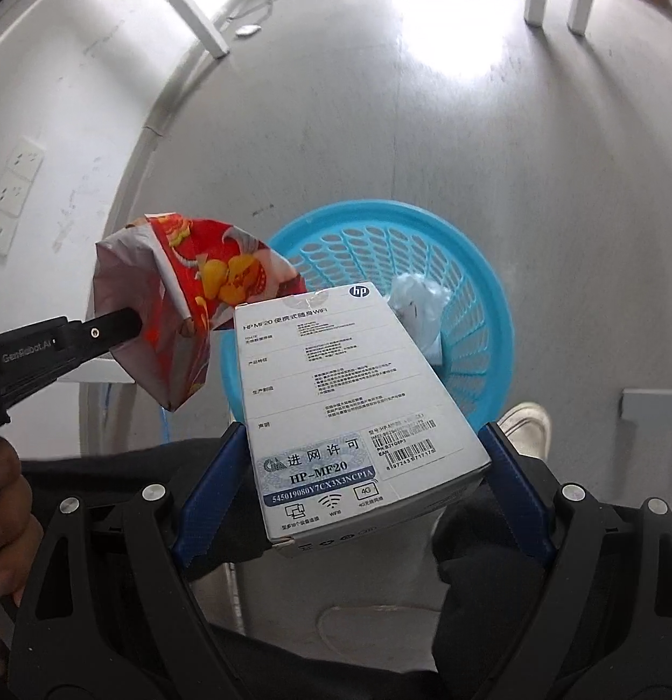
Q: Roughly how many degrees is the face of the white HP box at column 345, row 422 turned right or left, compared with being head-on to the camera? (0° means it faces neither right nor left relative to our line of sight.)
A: left by 1°
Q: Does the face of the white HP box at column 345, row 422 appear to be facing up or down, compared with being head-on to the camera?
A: up
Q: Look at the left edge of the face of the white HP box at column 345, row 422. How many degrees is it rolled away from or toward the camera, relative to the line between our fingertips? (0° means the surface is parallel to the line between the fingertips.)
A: toward the camera by 1°
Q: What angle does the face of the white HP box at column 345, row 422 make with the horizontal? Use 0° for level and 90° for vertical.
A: 40°
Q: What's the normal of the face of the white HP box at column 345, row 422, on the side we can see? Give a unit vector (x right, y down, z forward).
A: [-0.04, -0.69, -0.73]
